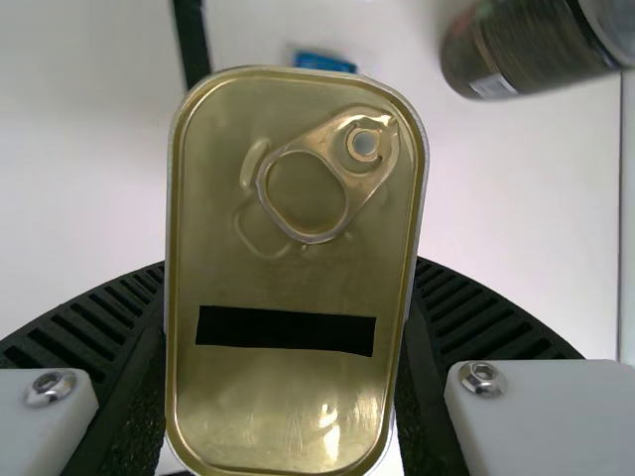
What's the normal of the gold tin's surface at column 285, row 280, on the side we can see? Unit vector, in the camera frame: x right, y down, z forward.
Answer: x=0.03, y=0.14, z=-0.99
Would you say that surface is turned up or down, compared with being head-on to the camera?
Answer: Down
